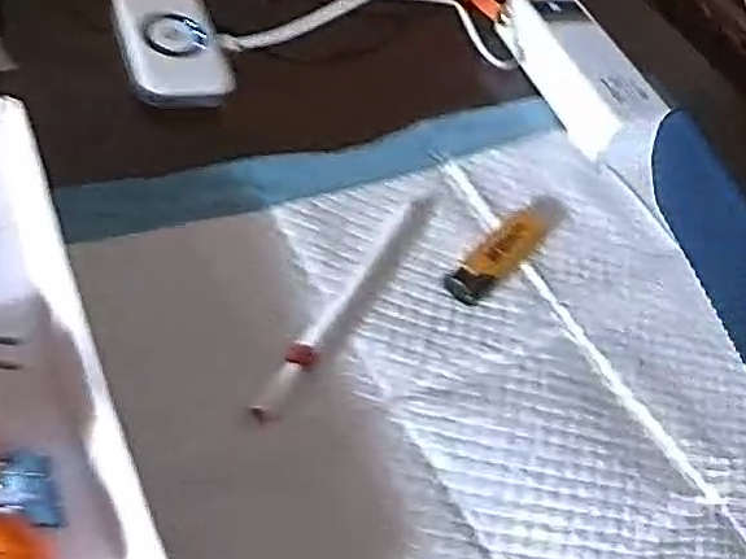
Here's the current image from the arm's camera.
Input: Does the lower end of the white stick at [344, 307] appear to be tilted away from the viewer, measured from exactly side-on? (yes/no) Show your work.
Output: Ends: lower [252, 417]; upper [432, 193]
Axis, upper to lower (right, down, forward): [-0.46, 0.62, -0.64]
Result: no
